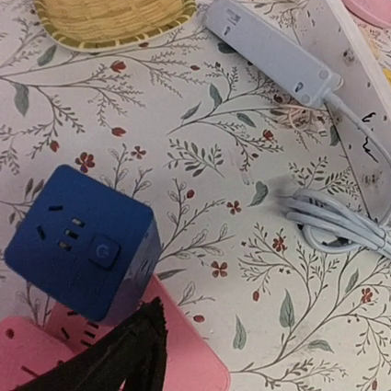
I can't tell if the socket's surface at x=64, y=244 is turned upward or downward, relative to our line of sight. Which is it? up
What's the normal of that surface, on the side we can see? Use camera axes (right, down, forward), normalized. x=0.05, y=-0.43, z=-0.90
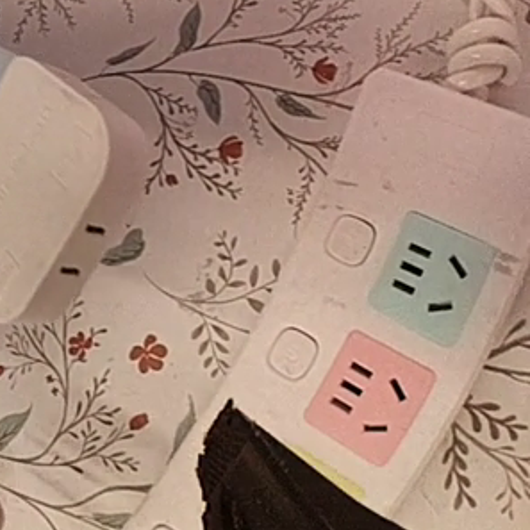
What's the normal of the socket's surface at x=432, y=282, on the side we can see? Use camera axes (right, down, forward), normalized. x=-0.30, y=-0.15, z=-0.94
